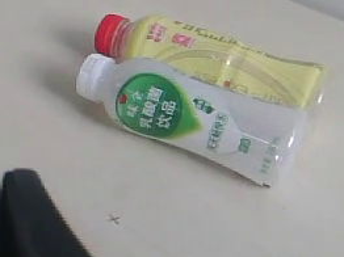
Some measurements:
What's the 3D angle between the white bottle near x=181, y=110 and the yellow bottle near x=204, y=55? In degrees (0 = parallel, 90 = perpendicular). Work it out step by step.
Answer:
Ends: right x=294, y=155; left x=80, y=70
Axis, left to right (right, down, forward): [0.90, 0.37, -0.24]
Other ends: right x=322, y=93; left x=99, y=21
Other axis, left to right: [0.88, 0.35, -0.31]
Result: 4 deg
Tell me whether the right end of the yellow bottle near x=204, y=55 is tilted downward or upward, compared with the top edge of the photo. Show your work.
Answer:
Ends: right x=322, y=93; left x=99, y=21
Result: downward
